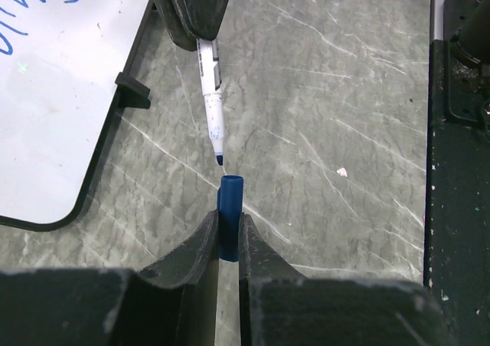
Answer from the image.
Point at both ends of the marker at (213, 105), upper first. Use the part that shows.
(206, 38) and (220, 165)
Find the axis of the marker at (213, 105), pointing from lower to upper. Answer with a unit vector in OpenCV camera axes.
[-0.09, -0.98, -0.18]
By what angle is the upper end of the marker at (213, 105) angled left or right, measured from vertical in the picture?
6 deg left
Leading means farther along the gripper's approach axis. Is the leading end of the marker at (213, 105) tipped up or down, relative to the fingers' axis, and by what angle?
53 deg up
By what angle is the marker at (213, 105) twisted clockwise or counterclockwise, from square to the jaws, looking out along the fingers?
7 deg counterclockwise
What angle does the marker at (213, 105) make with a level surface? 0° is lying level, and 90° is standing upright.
39 deg
